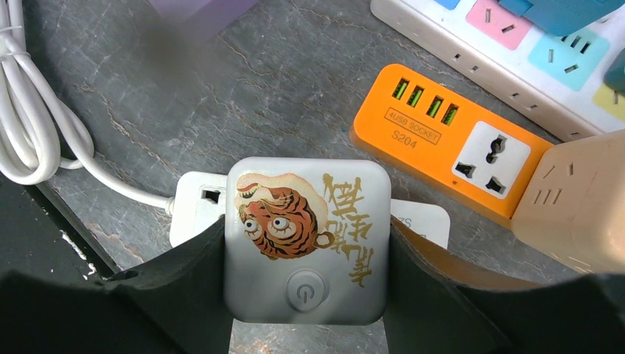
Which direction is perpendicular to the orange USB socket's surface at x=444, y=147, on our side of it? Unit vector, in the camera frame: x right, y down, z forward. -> x=-0.05, y=-0.02, z=-1.00
